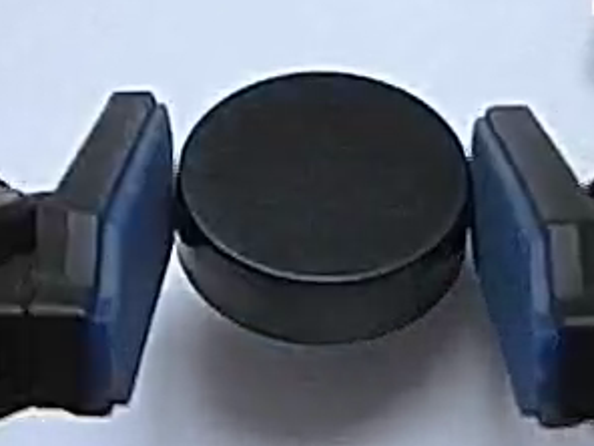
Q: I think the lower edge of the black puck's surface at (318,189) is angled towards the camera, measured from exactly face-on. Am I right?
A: yes
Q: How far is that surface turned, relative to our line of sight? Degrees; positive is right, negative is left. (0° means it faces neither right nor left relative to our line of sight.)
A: -2
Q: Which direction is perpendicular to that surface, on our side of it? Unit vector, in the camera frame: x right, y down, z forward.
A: x=-0.04, y=-0.56, z=-0.83
